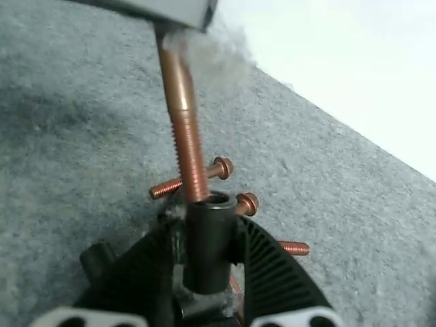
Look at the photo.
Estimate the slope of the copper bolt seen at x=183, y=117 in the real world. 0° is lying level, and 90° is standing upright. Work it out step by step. Ends: upper x=167, y=24; lower x=198, y=201
Axis, lower to upper (right, down, forward): [-0.15, -0.96, -0.22]
Up: [0.32, -0.69, -0.64]
Result: 50°
